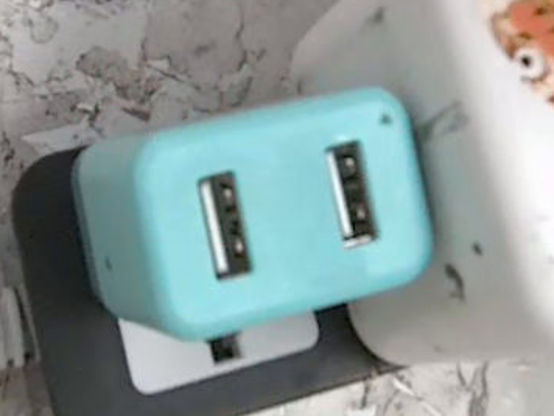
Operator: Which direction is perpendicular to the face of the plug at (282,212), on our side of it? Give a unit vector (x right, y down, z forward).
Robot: [0.30, 0.00, -0.96]
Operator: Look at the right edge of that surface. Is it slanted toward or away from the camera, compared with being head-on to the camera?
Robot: Away
